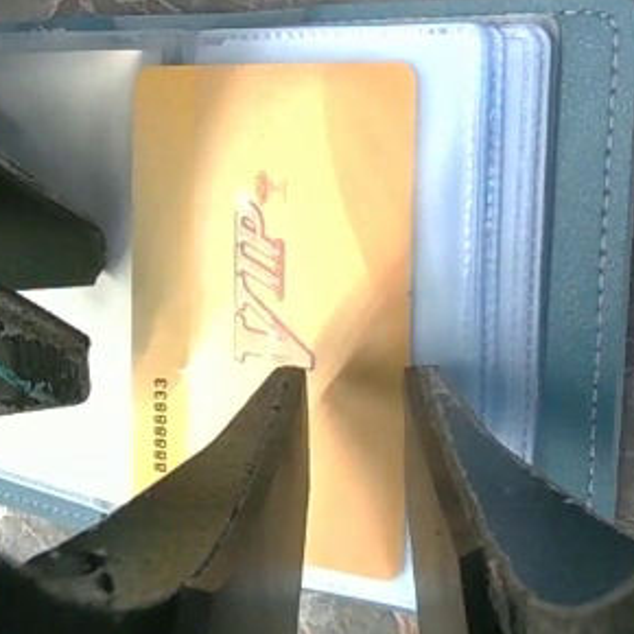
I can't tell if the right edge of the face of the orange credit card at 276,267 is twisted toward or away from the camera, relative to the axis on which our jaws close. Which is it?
toward the camera
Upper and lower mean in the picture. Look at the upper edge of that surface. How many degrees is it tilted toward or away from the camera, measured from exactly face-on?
toward the camera by 6 degrees
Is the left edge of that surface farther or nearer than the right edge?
farther
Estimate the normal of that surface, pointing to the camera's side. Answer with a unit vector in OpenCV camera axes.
(-0.46, 0.14, -0.88)
